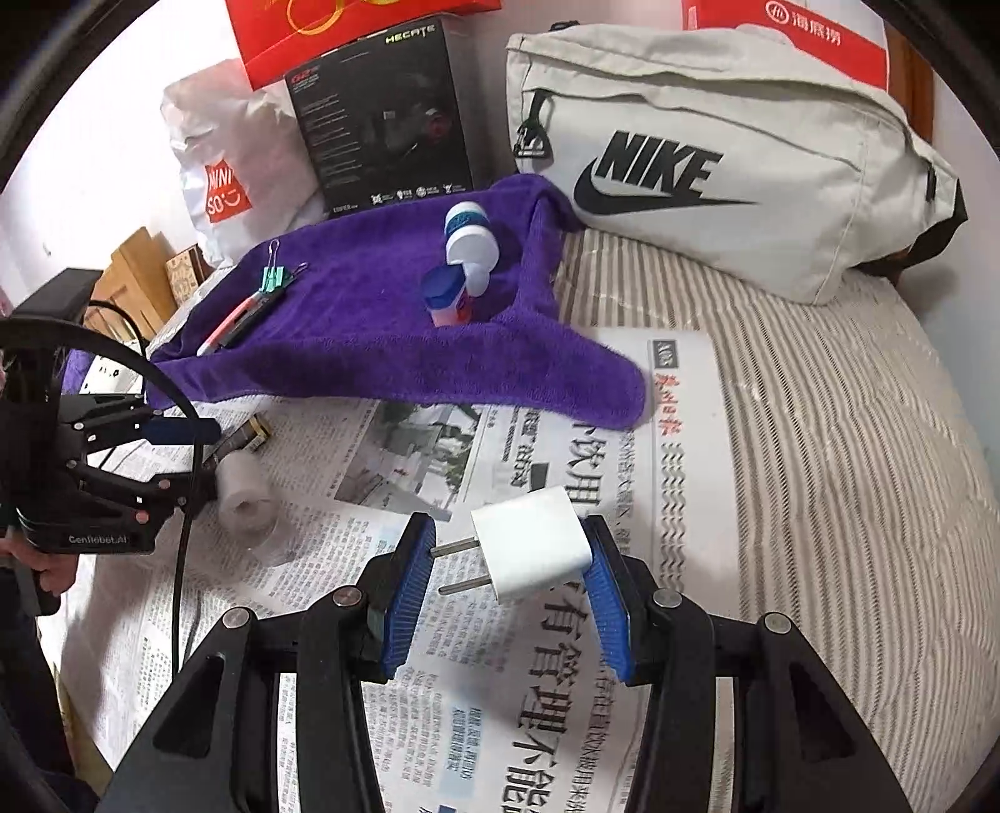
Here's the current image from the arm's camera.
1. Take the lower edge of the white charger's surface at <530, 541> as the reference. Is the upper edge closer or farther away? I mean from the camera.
Farther away.
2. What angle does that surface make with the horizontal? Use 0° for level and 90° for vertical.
7 degrees.
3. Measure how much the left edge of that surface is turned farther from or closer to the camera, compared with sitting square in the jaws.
Farther by 2 degrees.
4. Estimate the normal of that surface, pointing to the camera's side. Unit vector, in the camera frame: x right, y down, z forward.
(-0.06, -0.60, -0.80)
